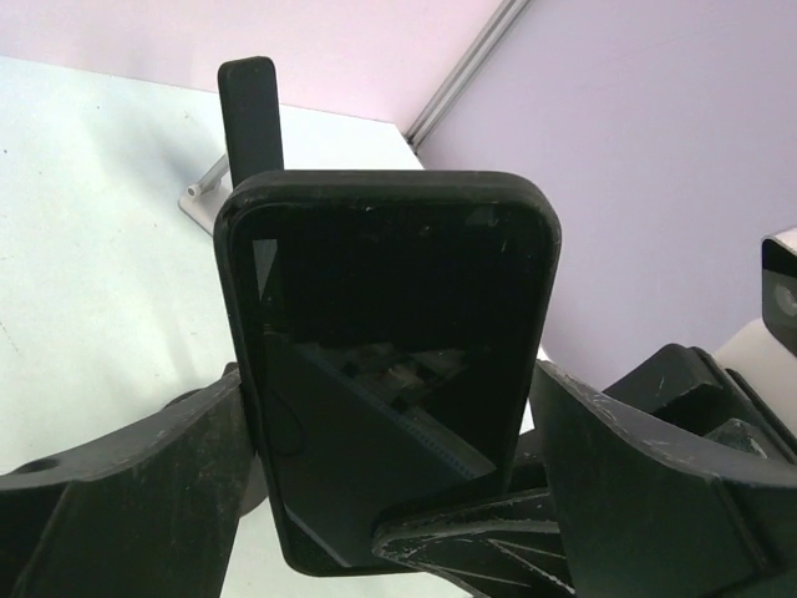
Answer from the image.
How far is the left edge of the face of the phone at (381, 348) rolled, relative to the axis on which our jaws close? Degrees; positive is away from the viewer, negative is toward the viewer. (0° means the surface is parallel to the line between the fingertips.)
-2
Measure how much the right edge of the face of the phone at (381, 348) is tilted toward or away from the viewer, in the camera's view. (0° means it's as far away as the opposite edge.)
0 deg
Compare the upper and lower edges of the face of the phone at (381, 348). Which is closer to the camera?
the upper edge
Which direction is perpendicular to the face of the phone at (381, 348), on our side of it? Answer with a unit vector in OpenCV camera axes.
[0.03, 0.55, -0.83]
